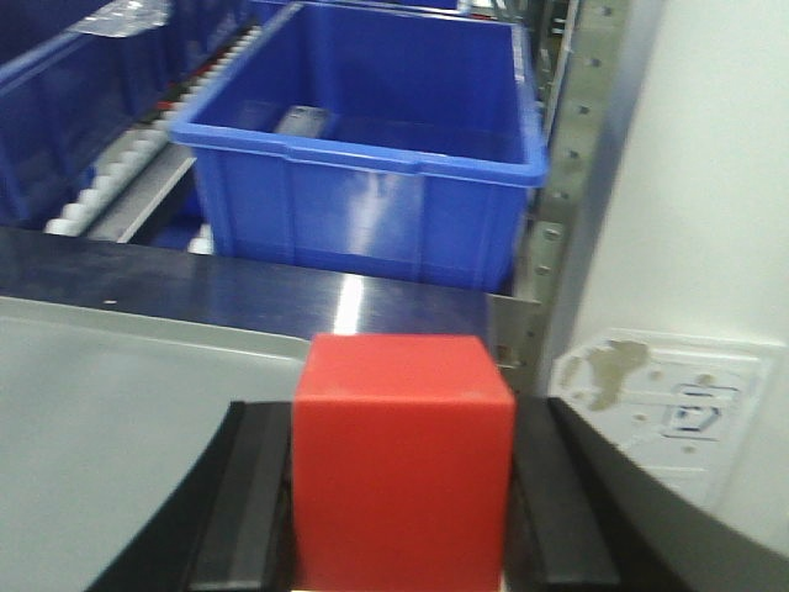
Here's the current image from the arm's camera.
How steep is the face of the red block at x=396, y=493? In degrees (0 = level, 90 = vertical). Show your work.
Normal (right, down, forward): (0.07, 0.28, -0.96)
Up: (0.09, -0.85, -0.51)
Result: 75°
